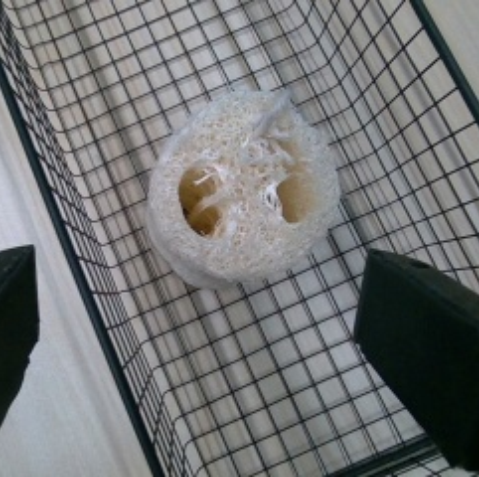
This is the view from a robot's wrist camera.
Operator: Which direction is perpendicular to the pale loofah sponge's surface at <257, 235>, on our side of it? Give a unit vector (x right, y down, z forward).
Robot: [0.19, 0.11, -0.98]
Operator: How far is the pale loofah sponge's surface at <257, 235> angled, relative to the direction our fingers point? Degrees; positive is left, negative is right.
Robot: 1
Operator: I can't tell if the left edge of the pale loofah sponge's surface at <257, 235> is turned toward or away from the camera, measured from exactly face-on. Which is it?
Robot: Toward
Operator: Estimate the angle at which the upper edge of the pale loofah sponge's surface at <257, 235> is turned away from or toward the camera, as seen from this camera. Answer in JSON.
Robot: {"direction": "toward", "degrees": 6}
